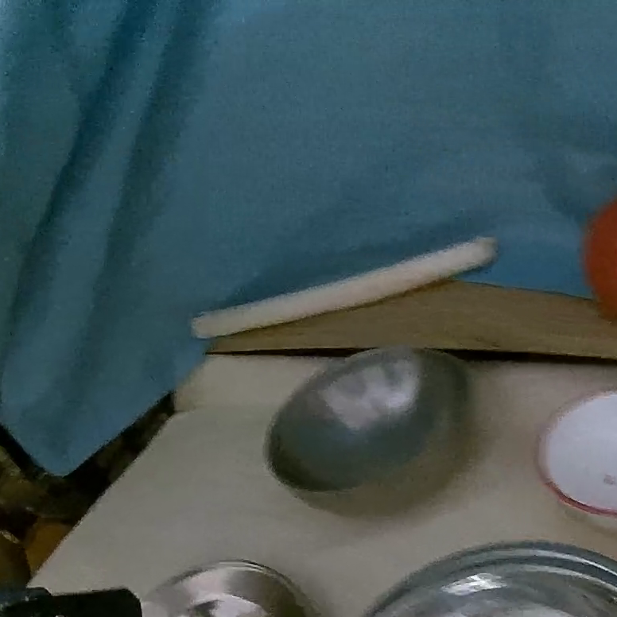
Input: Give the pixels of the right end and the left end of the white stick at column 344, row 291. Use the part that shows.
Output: column 498, row 256 and column 195, row 339
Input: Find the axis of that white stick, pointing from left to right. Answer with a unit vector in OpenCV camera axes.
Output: (0.86, -0.23, -0.45)
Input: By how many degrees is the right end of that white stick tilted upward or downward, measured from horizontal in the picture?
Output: 15 degrees up.
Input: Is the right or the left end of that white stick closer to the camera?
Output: Right.
